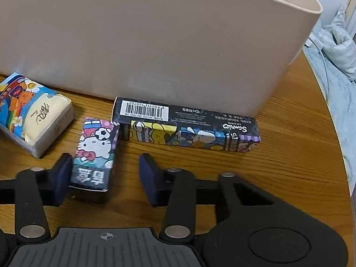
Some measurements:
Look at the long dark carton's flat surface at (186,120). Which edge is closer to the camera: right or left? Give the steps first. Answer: Normal (right, down, forward): [0.23, -0.51, -0.83]
Result: left
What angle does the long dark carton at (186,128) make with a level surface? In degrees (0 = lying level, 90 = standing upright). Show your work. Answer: Ends: right (260,140); left (111,115)
Axis, left to right (right, down, forward): [0.97, 0.16, 0.18]
Up: [0.23, -0.56, -0.79]
Result: 1 degree
